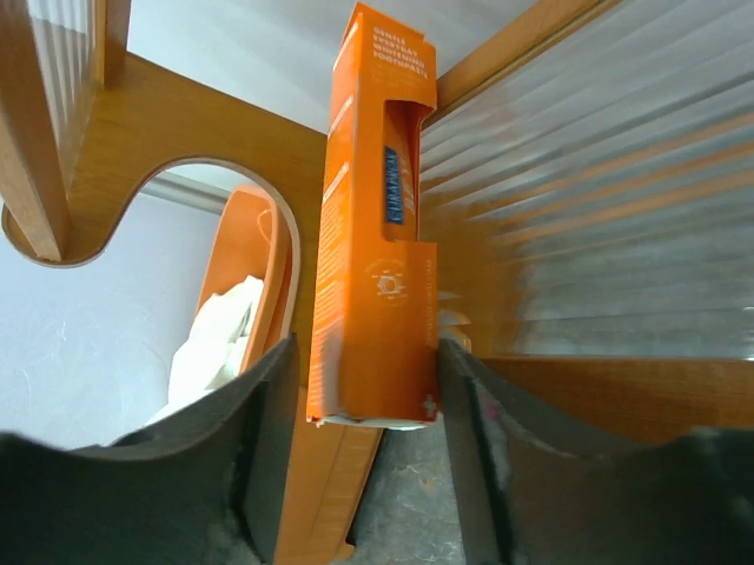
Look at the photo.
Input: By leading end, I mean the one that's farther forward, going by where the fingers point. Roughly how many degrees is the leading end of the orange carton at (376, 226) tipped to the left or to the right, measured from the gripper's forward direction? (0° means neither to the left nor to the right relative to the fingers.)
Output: 2° to the right
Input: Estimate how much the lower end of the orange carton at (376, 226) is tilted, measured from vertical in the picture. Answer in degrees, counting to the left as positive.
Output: 2
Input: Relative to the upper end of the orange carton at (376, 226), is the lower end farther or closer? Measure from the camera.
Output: Closer
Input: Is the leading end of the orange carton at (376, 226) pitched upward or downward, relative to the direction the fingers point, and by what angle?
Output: 22° upward
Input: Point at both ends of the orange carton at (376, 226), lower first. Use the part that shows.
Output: (370, 426) and (383, 4)
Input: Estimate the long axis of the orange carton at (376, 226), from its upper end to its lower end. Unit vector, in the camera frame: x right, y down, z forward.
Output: x=-0.03, y=0.95, z=-0.32
